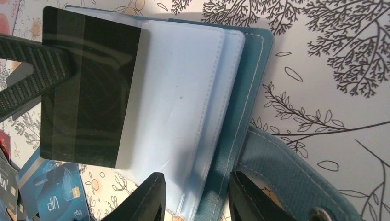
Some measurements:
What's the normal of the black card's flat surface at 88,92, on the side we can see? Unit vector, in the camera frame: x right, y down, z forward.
(0.16, 0.27, -0.95)
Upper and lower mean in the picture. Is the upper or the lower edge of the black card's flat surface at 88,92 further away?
lower
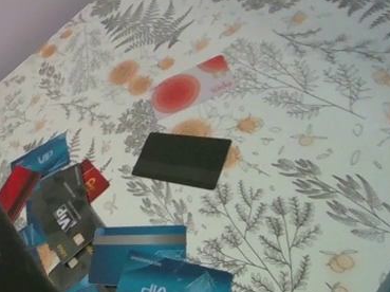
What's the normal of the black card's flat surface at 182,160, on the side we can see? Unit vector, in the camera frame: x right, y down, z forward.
(-0.39, -0.55, -0.74)
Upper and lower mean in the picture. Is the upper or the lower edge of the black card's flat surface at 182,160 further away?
upper
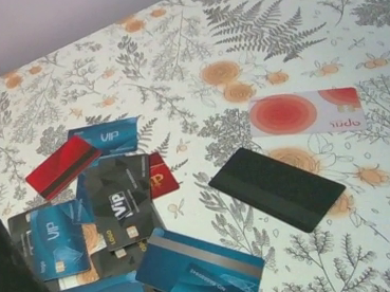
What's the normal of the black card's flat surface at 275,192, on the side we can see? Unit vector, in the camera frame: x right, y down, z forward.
(-0.23, -0.64, -0.73)
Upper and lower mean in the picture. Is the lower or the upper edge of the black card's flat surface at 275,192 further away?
upper
